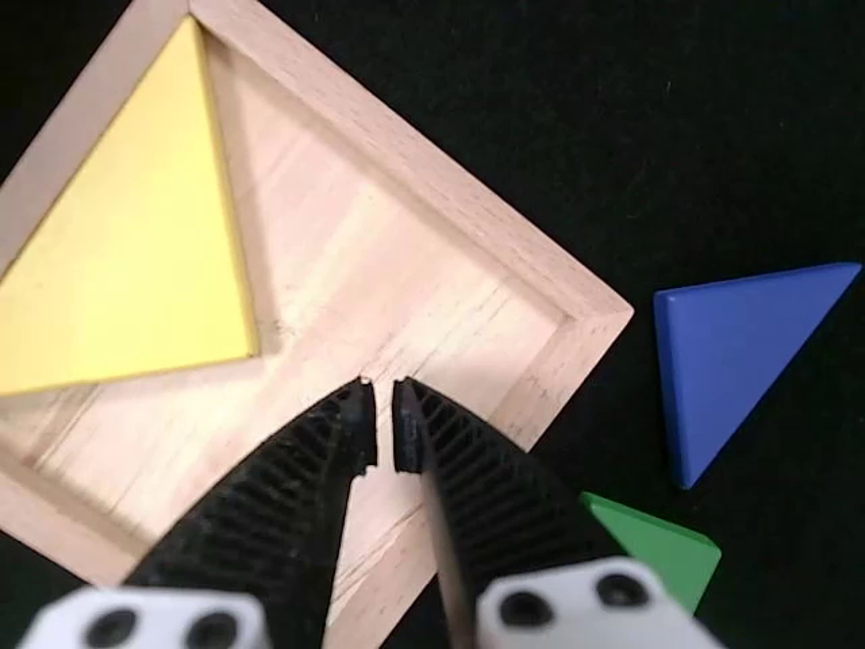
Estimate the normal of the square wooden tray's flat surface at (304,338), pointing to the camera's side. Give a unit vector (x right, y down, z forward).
(0.12, 0.14, -0.98)

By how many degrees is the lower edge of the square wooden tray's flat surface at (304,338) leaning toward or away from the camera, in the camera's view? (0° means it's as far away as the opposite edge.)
Away by 9°

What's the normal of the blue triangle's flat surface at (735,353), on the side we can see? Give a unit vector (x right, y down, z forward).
(0.11, 0.13, -0.99)

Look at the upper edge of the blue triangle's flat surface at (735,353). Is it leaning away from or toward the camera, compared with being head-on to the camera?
Toward

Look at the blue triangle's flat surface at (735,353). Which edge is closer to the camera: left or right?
Left

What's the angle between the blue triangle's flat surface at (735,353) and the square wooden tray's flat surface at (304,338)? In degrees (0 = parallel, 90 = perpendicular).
0°

